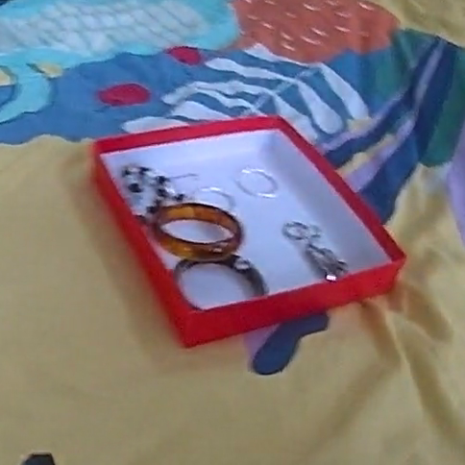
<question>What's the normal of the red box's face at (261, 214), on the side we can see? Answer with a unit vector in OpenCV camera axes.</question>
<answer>(0.23, -0.74, -0.64)</answer>
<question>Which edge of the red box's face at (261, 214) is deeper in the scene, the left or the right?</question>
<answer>right</answer>
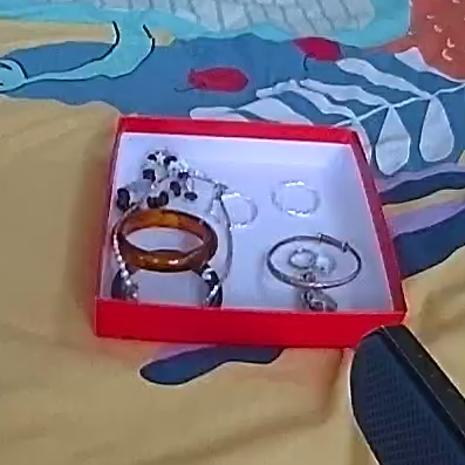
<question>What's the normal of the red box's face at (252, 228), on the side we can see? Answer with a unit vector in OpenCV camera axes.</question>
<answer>(0.15, -0.73, -0.67)</answer>
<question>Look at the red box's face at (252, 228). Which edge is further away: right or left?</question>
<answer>right</answer>
